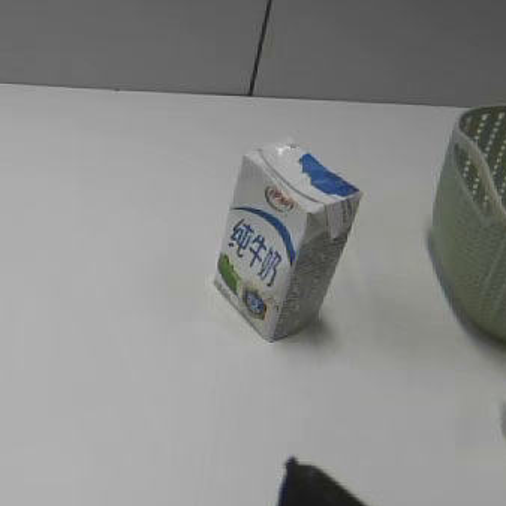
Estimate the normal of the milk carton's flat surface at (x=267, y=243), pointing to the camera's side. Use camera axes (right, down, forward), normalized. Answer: [-0.77, 0.20, -0.60]
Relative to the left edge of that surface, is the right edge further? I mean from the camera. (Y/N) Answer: N
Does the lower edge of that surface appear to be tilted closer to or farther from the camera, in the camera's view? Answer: farther
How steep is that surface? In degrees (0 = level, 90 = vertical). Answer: 86°
